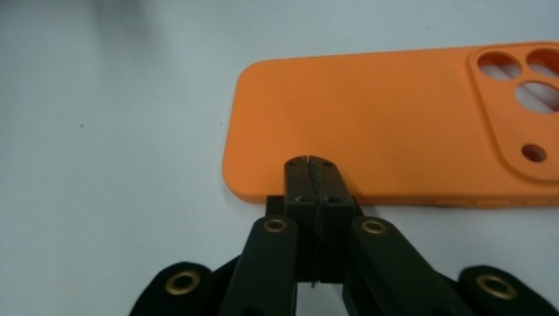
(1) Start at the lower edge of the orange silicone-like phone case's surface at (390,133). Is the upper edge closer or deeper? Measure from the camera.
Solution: Deeper
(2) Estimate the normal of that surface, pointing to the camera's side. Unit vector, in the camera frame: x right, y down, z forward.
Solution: x=-0.21, y=-0.45, z=-0.87
